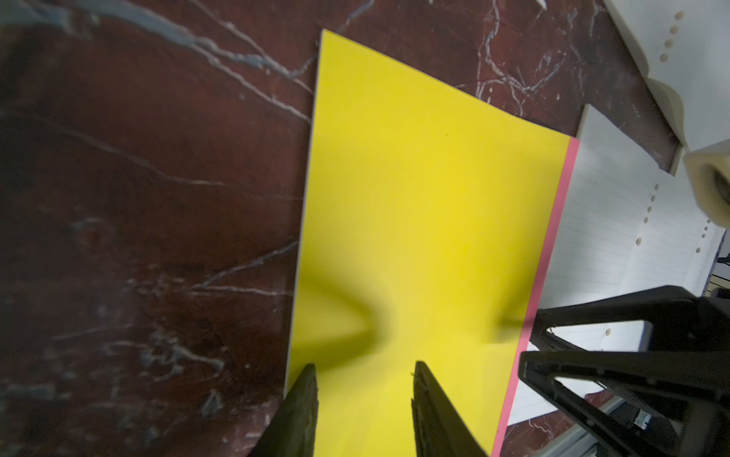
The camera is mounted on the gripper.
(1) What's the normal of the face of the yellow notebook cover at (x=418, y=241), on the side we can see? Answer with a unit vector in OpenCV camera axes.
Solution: [0.46, 0.19, -0.87]
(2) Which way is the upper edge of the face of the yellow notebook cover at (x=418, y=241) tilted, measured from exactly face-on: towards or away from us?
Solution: Towards.
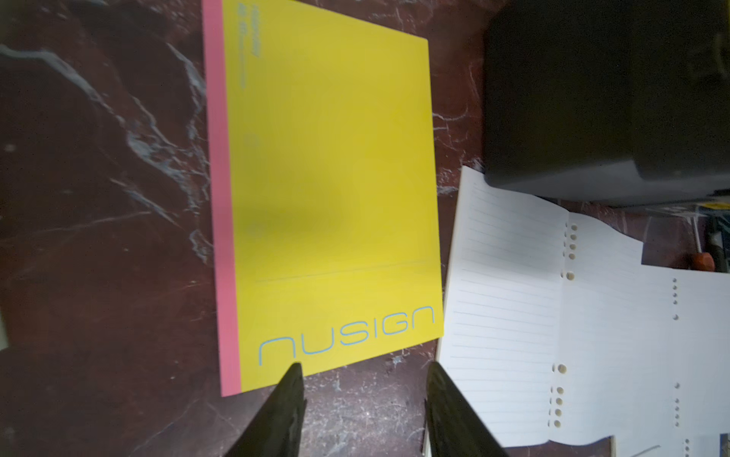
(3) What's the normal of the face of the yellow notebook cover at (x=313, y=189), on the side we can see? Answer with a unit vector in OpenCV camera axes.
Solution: [0.41, -0.04, -0.91]
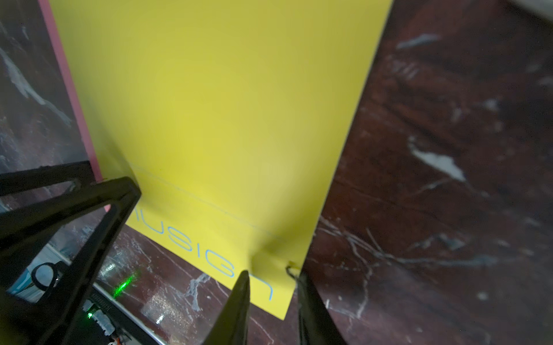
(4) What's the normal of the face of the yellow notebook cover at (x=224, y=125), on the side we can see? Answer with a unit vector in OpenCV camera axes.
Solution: [-0.34, 0.44, -0.83]
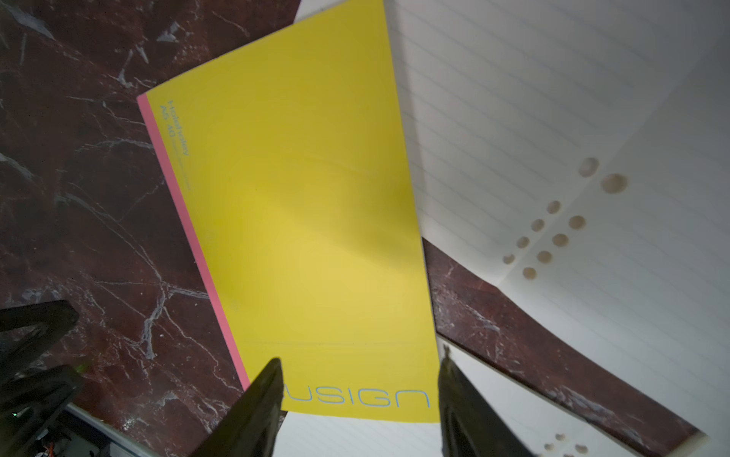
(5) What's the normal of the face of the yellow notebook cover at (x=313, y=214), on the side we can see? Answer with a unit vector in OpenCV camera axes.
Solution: [-0.22, 0.29, -0.93]
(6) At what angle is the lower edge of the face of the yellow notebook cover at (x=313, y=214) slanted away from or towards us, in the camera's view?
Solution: 15 degrees away.
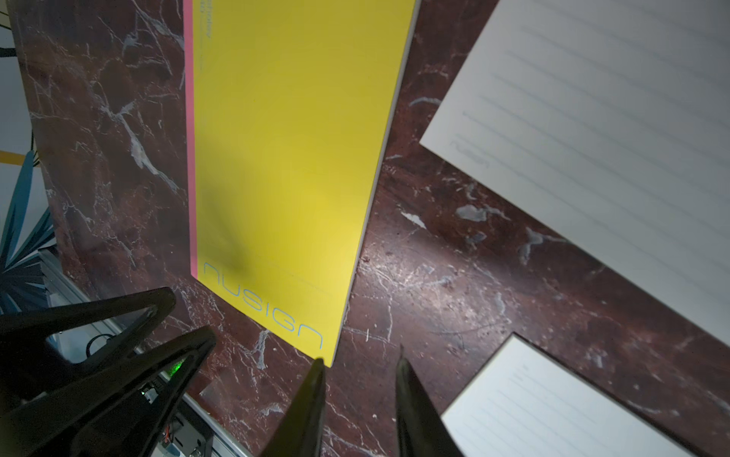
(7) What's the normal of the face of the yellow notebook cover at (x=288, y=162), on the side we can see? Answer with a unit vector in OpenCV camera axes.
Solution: [-0.41, 0.26, -0.87]
